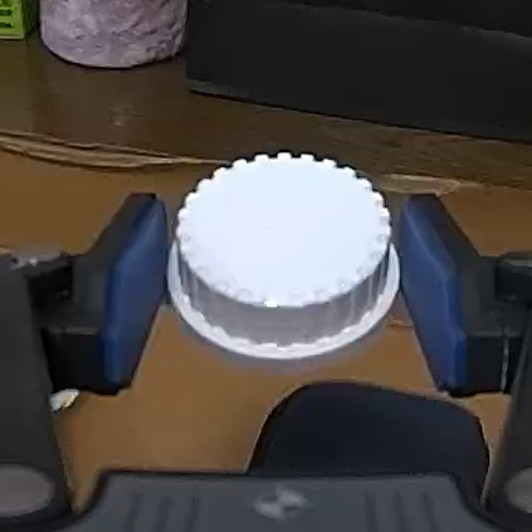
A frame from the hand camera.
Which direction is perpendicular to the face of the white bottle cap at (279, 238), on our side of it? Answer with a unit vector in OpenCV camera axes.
(-0.03, -0.64, -0.77)
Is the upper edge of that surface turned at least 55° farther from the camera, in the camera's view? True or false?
false
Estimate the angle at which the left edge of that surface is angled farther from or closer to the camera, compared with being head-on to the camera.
2° farther from the camera
